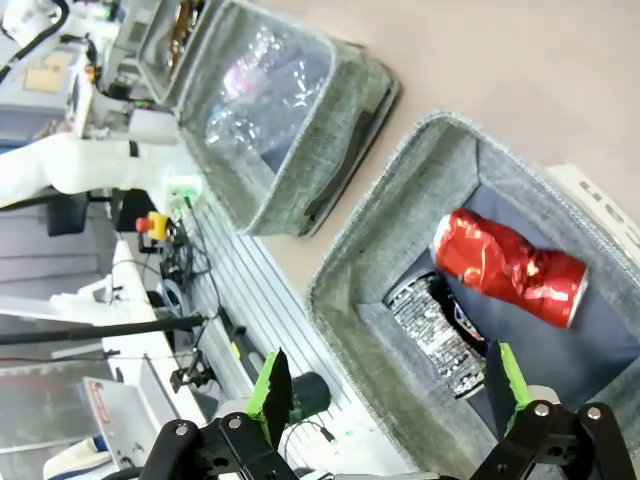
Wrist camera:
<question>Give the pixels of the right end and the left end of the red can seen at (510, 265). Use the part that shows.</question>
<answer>(580, 303) and (437, 230)</answer>
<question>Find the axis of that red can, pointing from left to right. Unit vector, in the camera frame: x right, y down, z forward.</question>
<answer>(0.73, 0.41, -0.55)</answer>
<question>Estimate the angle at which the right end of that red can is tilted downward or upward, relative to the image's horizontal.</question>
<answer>27 degrees downward</answer>
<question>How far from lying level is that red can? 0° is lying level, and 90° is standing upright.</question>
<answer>7 degrees</answer>
